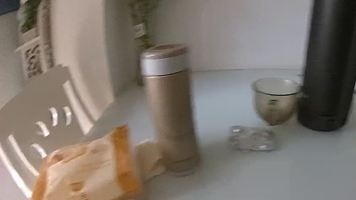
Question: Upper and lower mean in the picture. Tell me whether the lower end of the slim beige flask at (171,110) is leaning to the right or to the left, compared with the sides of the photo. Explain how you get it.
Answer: Ends: lower (184,174); upper (165,44)
Result: Right

